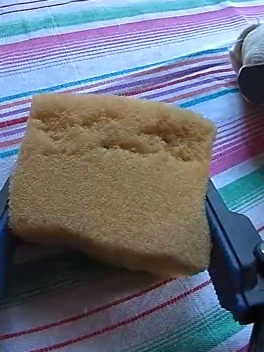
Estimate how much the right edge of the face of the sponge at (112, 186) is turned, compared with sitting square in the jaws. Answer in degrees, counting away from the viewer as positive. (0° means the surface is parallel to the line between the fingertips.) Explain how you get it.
Normal (right, down, forward): [0.07, -0.46, -0.88]
Line between the fingertips: [1.00, -0.01, 0.09]
Result: 0
